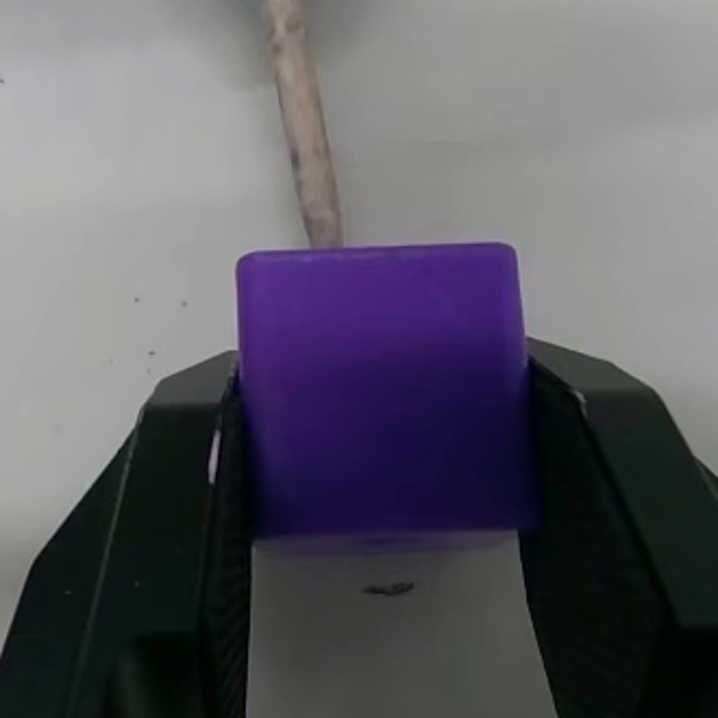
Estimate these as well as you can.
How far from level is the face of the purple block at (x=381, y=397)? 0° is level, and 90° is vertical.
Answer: 4 degrees
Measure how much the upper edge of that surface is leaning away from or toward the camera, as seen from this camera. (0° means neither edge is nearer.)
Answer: 9 degrees away
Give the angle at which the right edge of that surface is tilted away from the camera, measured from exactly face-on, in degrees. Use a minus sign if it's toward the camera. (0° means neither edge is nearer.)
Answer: 4
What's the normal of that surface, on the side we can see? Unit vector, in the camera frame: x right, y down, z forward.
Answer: x=0.04, y=-0.20, z=-0.98
